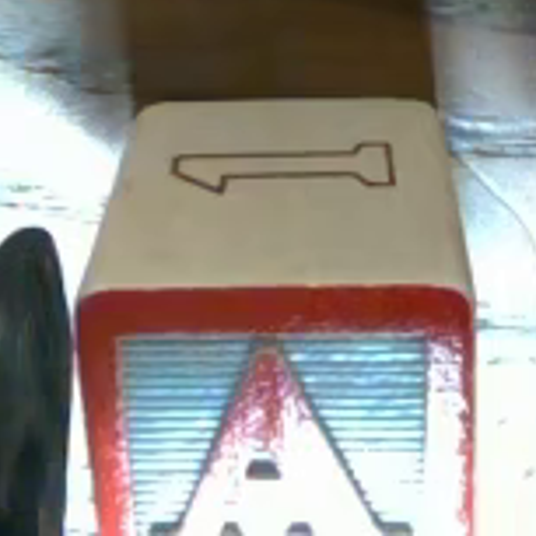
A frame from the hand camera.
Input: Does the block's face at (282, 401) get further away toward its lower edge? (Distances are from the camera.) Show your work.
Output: Normal (right, down, forward): (-0.04, 0.47, -0.88)
Result: Yes.
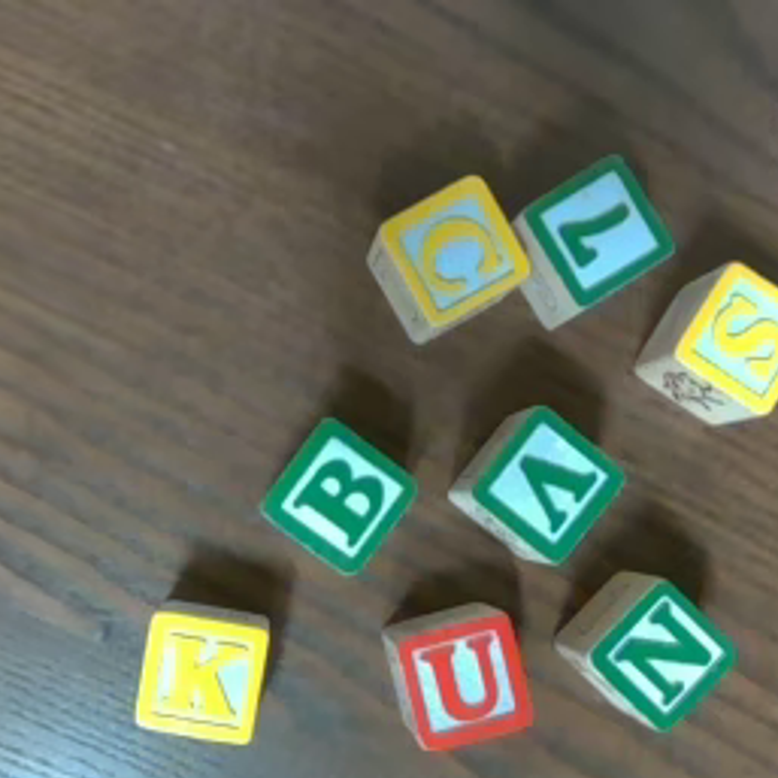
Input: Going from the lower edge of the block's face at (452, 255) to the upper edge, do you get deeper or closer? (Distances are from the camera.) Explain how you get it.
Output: Normal (right, down, forward): (0.11, -0.09, -0.99)
Result: Deeper.
